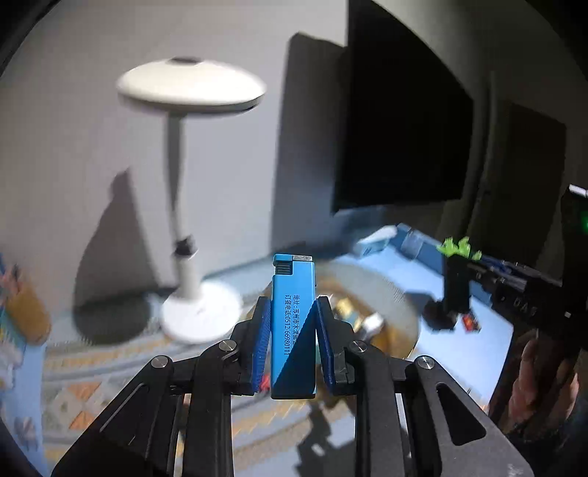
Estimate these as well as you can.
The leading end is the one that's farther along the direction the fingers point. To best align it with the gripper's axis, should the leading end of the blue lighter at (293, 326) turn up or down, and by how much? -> Turn it 44 deg down
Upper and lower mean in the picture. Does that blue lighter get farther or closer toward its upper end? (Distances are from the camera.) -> Farther
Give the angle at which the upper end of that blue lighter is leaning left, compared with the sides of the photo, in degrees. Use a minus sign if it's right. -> 0
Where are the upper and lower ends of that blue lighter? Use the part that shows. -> (293, 254) and (294, 398)
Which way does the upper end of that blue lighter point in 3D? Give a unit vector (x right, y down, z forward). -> [-0.01, -0.85, 0.53]
